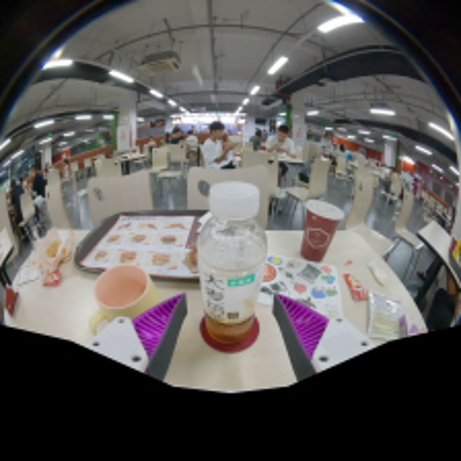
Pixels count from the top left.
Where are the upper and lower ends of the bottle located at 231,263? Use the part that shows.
234,182 and 228,343

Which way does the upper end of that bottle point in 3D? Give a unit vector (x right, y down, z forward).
(0.03, -0.92, -0.38)

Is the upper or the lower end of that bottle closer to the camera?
upper

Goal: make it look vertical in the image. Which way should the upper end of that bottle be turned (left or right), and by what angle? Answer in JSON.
{"turn": "left", "degrees": 2}

